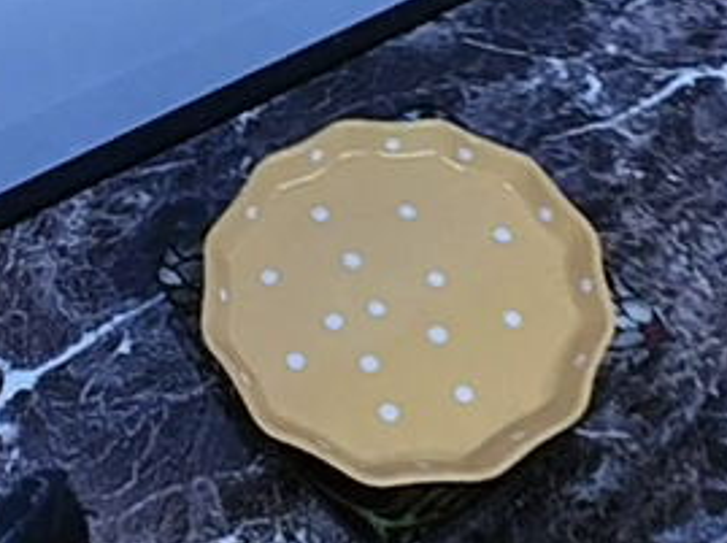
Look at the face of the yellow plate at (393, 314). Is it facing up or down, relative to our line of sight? Up.
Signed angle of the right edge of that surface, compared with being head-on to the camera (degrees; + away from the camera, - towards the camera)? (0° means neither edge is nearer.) 7
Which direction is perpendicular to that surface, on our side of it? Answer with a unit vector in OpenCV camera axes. (0.09, -0.45, -0.89)
